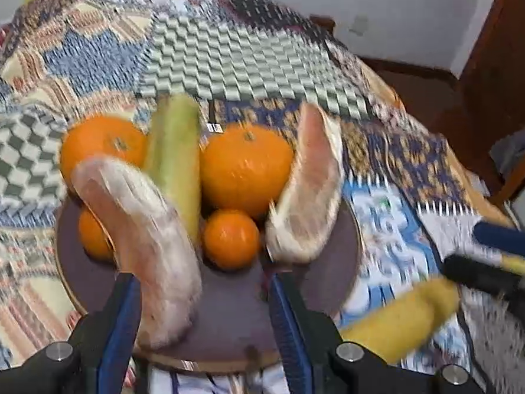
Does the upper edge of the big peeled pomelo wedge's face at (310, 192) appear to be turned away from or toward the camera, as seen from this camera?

Away.

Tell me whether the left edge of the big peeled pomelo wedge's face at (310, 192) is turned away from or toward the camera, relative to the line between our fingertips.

Toward.

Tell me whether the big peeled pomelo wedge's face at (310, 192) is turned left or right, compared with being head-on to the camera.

Right.

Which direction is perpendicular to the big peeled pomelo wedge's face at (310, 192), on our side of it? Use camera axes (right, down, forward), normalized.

[0.70, -0.19, -0.69]

